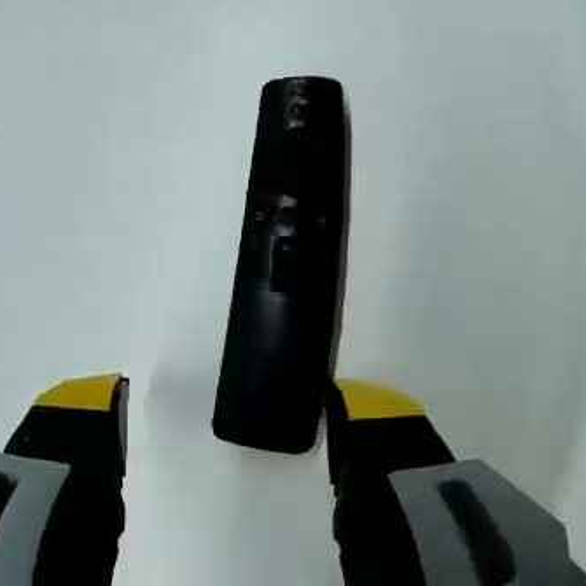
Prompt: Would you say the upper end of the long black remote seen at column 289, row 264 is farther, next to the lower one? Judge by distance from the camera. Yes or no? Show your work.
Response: Ends: upper column 302, row 76; lower column 264, row 450
Axis, lower to upper (right, down, forward): [0.10, -0.99, 0.09]
Result: Yes.

